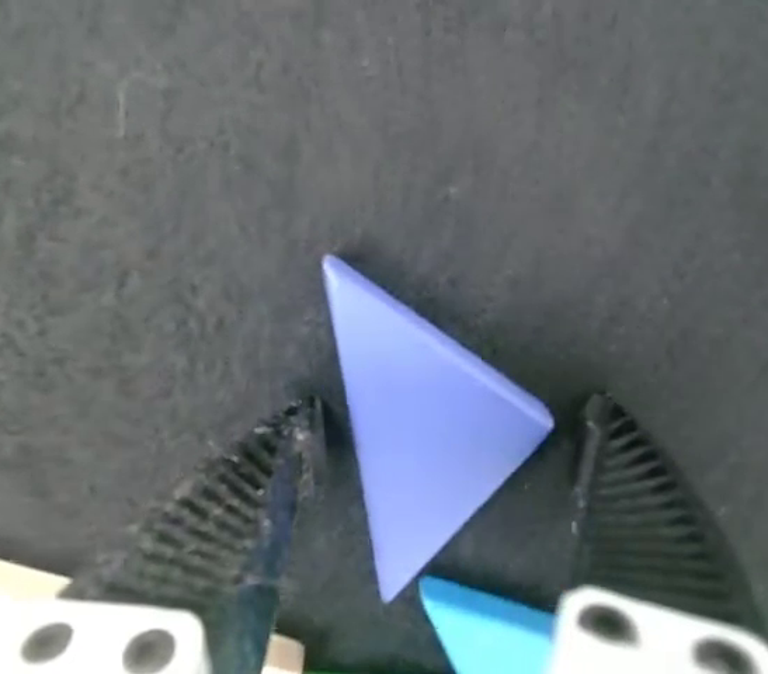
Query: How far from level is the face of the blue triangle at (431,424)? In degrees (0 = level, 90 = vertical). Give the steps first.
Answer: Normal (right, down, forward): x=-0.06, y=0.33, z=-0.94
Up: x=0.02, y=0.34, z=-0.94
Result: 5 degrees
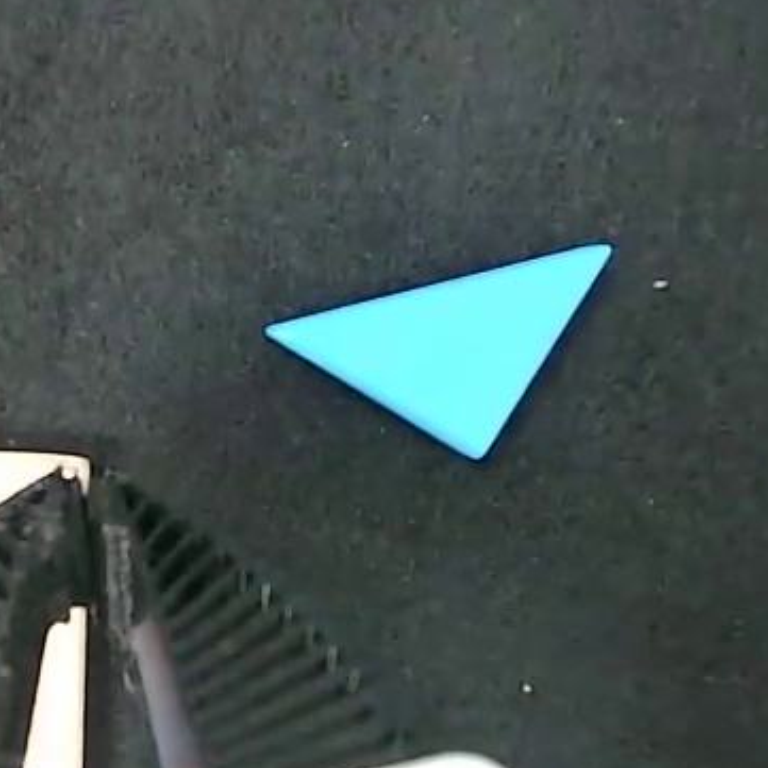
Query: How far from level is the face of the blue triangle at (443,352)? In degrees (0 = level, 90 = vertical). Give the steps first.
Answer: Normal (right, down, forward): x=0.14, y=0.05, z=-0.99
Up: x=0.21, y=0.14, z=-0.97
Result: 6 degrees
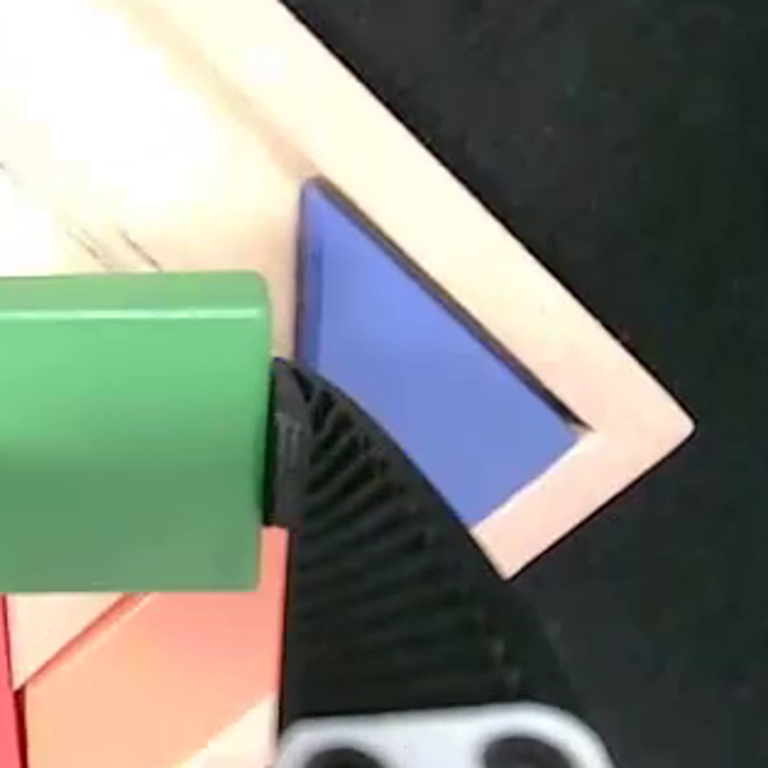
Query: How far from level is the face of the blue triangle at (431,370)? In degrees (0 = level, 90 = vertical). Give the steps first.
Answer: Normal (right, down, forward): x=0.24, y=0.46, z=-0.86
Up: x=0.25, y=0.45, z=-0.86
Result: 1 degree
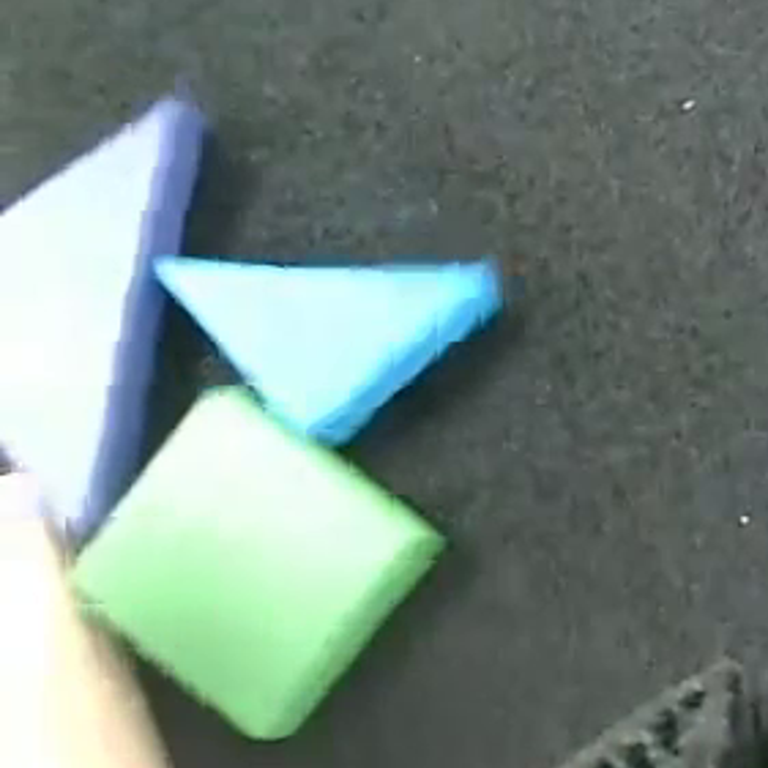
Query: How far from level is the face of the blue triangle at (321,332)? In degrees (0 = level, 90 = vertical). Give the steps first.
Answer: Normal (right, down, forward): x=-0.38, y=-0.27, z=-0.89
Up: x=-0.39, y=-0.23, z=-0.89
Result: 3 degrees
